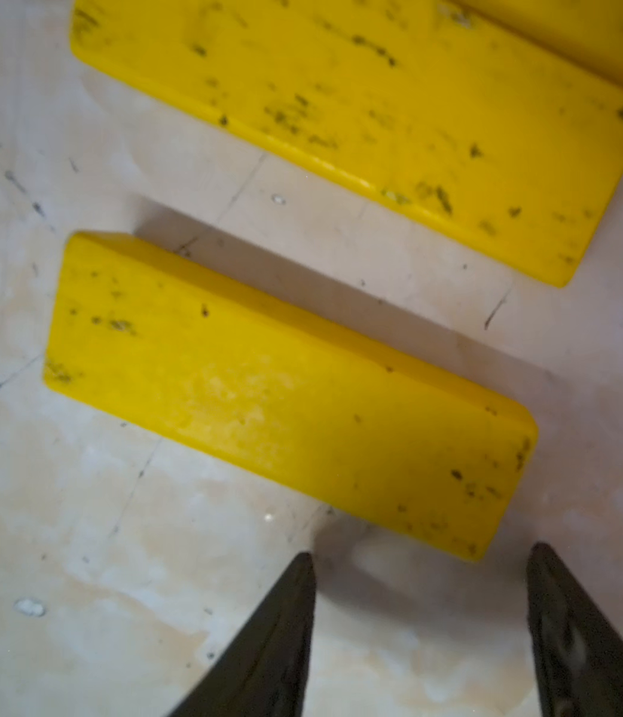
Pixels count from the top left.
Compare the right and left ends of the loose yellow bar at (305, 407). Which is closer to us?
Right.

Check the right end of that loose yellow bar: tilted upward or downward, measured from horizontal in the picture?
Down.

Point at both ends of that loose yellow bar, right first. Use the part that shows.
(518, 501) and (39, 289)

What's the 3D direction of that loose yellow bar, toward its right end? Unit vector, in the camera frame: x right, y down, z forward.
x=0.91, y=0.39, z=-0.14

